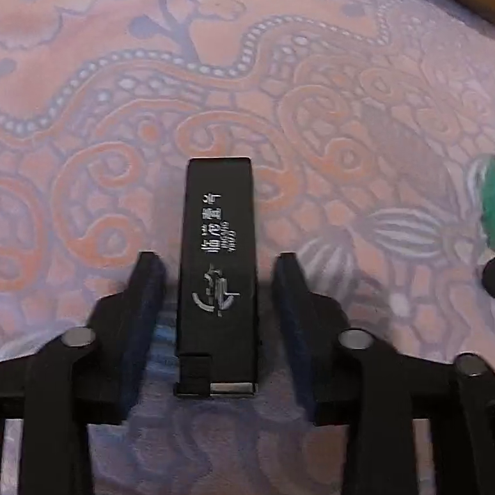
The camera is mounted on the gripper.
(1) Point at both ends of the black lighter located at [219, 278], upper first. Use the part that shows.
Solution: [220, 158] and [218, 397]
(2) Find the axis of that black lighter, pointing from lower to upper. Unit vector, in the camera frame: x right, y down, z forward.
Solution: [-0.03, -0.90, 0.43]
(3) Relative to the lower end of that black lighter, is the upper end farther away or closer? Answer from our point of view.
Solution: farther away
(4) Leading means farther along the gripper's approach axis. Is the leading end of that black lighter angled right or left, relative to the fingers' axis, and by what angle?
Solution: 1 degree right
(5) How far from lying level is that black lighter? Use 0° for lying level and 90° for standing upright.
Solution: 0 degrees
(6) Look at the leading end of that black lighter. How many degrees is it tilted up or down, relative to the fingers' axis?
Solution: 37 degrees up
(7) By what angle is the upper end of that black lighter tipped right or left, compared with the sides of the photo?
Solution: 1 degree right
